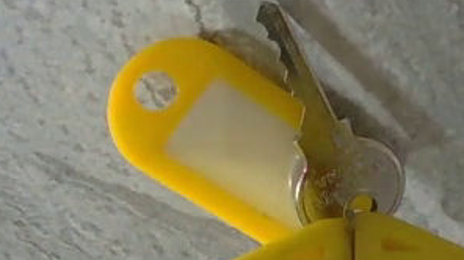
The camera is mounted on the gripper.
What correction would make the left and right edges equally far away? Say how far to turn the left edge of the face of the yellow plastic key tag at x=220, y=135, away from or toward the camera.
turn it toward the camera by 4 degrees

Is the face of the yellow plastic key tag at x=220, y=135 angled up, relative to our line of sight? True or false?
false

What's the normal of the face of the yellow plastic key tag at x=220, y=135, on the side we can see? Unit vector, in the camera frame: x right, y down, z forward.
[-0.04, 0.38, -0.92]

